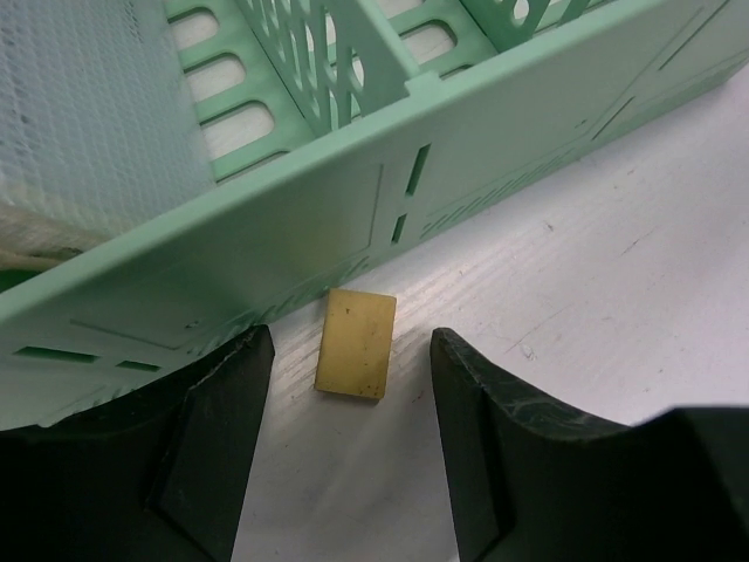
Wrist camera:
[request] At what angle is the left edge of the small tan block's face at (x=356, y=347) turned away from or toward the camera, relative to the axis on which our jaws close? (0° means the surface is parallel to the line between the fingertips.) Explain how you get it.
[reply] Normal (right, down, forward): (0.12, -0.19, -0.97)
Line between the fingertips: (1.00, 0.00, 0.01)
Result: toward the camera by 6°
